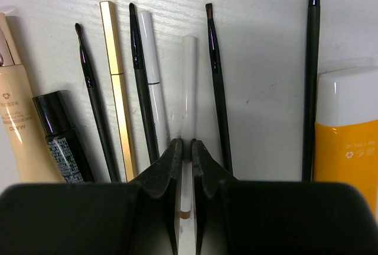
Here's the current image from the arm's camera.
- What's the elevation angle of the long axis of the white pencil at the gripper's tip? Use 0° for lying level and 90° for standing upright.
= 1°
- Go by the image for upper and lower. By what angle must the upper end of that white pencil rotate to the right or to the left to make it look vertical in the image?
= turn it 1° to the left
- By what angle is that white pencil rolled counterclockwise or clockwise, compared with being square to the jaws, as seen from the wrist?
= 2° clockwise
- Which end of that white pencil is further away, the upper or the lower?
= the lower end
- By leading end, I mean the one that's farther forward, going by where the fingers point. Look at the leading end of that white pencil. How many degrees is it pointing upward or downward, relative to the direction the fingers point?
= 56° upward
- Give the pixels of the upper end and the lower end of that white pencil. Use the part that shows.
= 190,36 and 185,218
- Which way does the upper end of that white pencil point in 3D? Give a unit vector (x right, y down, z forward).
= [0.02, -0.95, -0.32]
